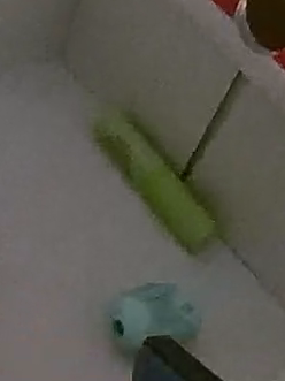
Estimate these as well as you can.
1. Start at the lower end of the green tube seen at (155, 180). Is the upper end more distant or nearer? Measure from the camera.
More distant.
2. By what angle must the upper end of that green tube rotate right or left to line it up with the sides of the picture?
Turn it 39° right.
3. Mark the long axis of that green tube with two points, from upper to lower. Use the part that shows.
(103, 115) and (207, 245)
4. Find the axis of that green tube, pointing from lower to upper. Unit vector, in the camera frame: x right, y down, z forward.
x=-0.59, y=-0.74, z=0.31
